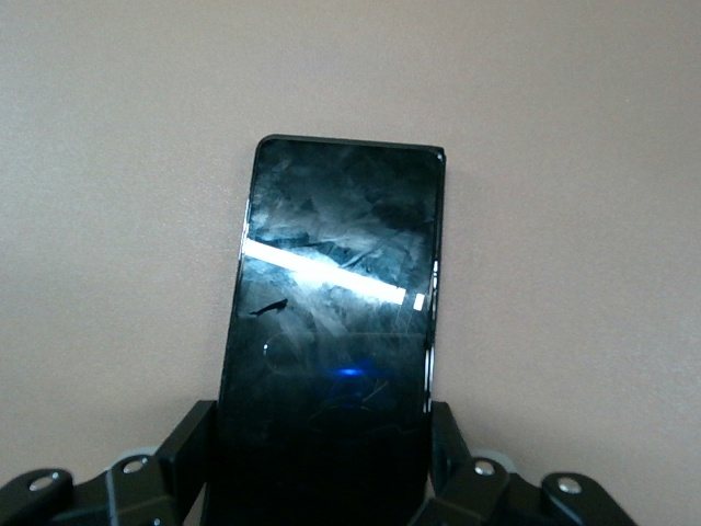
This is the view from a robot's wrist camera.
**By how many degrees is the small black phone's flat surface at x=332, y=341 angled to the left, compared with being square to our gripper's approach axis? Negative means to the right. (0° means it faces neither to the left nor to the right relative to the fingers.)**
2

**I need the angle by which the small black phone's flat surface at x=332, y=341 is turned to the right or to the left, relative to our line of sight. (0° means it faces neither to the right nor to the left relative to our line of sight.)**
4° to the left.

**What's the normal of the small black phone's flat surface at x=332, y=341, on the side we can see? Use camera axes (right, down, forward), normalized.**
(-0.03, -0.18, -0.98)

